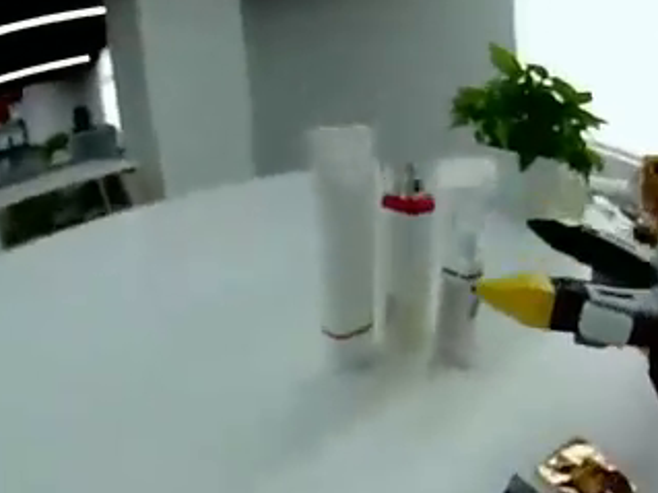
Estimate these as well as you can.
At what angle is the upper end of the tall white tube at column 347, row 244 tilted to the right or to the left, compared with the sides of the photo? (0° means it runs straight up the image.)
left by 1°

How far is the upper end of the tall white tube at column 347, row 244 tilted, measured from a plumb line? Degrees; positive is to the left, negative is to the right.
0

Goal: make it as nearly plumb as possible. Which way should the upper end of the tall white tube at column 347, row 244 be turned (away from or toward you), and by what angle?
turn it toward me by 2°

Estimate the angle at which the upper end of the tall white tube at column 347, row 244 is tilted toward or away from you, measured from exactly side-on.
toward by 17°

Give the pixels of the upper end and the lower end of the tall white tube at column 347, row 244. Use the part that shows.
column 343, row 127 and column 346, row 363

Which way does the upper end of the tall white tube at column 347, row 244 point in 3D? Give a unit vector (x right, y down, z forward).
(-0.02, -0.96, -0.28)

